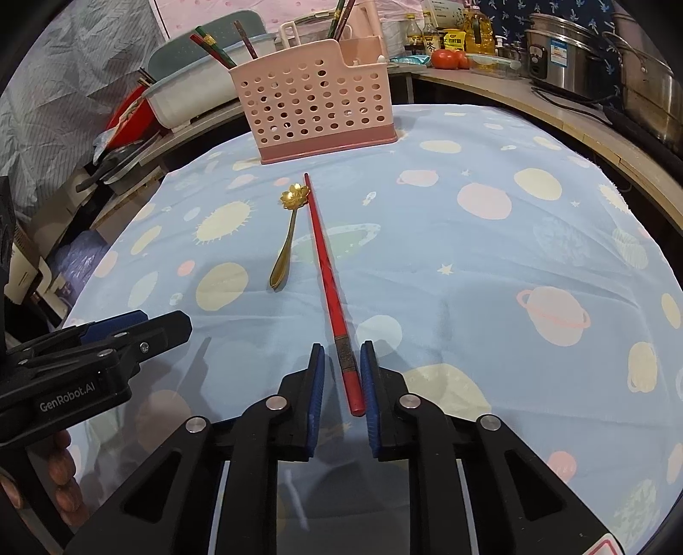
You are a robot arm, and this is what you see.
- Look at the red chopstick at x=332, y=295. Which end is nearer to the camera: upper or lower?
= The lower end.
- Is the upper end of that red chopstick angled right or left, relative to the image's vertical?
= Left.
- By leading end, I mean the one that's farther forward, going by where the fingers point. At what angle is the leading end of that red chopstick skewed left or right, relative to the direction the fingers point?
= Left by 13°.
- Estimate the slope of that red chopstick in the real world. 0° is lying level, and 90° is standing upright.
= 1°.
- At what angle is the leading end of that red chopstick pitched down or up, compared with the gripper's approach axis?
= Up by 33°.
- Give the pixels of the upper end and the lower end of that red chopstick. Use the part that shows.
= x=305, y=173 and x=360, y=416
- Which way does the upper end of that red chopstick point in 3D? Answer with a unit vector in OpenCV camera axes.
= (-0.19, -0.70, 0.69)
